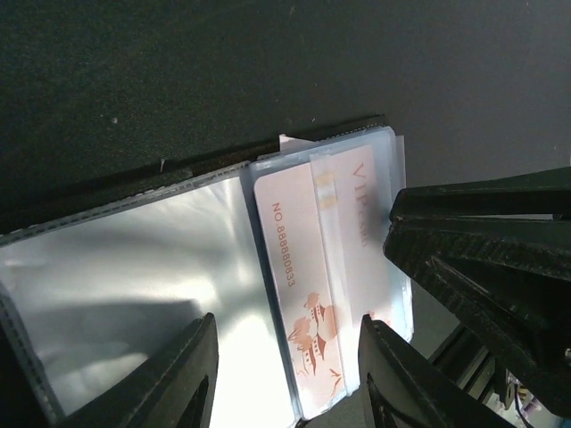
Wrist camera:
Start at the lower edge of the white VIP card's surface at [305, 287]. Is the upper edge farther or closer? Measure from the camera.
closer

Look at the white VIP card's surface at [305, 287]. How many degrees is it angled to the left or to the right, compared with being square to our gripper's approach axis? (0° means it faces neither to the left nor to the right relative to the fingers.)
to the right by 43°

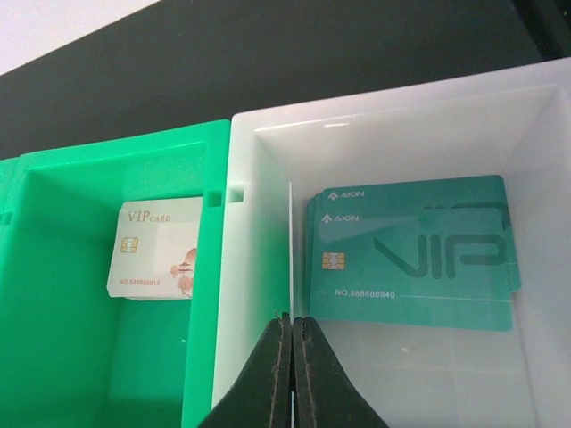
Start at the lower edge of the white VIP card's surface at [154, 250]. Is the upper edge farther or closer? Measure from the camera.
farther

